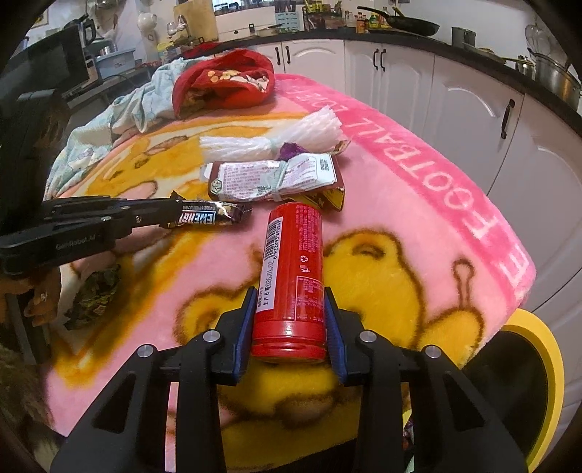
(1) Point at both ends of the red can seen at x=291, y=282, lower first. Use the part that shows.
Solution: x=288, y=362 and x=294, y=202
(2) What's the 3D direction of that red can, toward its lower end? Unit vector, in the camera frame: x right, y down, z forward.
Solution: (-0.03, 0.77, -0.63)
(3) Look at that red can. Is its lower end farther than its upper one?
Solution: no
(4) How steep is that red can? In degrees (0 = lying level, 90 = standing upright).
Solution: 0 degrees
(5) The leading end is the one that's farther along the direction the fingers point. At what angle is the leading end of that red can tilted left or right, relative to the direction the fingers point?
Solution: right by 2 degrees
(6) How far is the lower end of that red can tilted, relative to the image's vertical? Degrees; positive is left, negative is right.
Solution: 2
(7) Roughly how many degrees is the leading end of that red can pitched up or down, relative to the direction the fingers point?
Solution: up by 37 degrees
